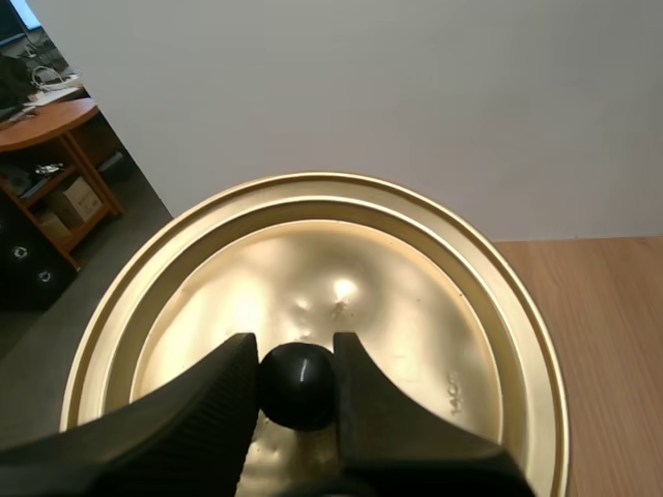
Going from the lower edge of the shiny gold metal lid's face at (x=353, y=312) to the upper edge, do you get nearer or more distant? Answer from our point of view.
More distant.
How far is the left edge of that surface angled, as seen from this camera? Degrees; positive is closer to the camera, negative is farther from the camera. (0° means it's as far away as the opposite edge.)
-4
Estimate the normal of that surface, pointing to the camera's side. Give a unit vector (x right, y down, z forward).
(-0.11, -0.38, -0.92)
